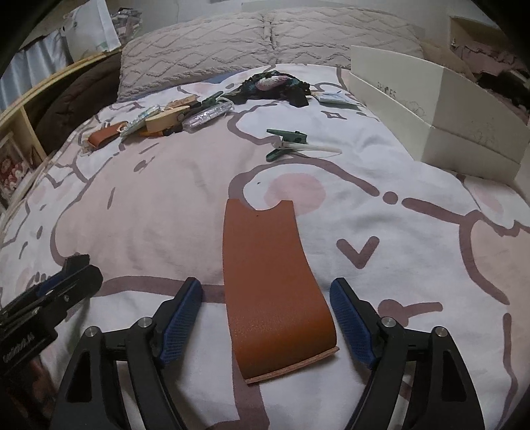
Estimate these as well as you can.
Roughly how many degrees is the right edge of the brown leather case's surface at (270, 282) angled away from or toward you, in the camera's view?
3 deg toward
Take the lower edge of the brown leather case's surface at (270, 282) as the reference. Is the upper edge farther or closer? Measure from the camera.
farther
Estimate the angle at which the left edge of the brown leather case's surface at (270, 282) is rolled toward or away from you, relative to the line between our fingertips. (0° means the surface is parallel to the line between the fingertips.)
3 deg away
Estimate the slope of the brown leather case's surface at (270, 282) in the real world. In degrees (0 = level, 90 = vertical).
9 deg
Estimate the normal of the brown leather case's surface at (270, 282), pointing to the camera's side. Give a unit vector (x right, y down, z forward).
x=-0.06, y=-0.78, z=-0.63
